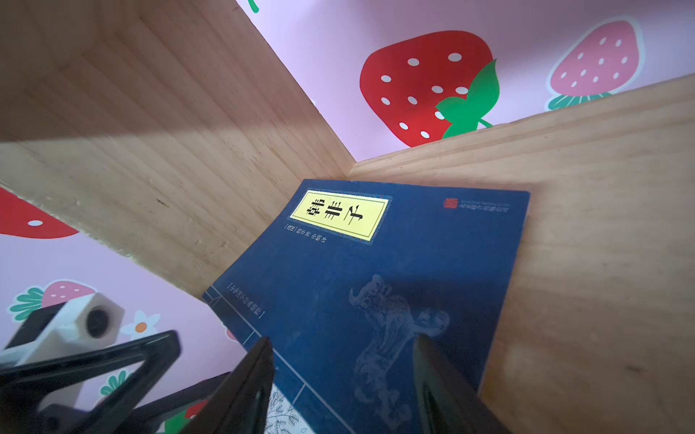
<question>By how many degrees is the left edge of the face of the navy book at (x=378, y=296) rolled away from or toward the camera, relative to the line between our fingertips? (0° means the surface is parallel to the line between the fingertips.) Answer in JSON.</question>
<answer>{"direction": "away", "degrees": 29}</answer>
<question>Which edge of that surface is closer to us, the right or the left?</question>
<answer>right</answer>
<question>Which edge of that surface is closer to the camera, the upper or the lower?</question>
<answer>lower</answer>
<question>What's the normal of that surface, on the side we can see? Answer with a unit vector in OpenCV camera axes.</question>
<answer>[-0.47, -0.64, -0.61]</answer>
